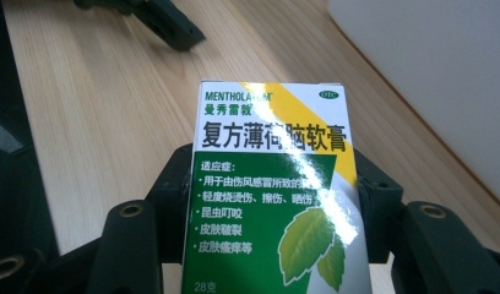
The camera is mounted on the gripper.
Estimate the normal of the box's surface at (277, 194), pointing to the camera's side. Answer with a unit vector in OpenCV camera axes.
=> [0.02, -0.38, -0.92]
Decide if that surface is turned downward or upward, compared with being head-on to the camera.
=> upward
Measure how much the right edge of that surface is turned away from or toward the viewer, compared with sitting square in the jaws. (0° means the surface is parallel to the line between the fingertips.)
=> 1 deg toward the viewer
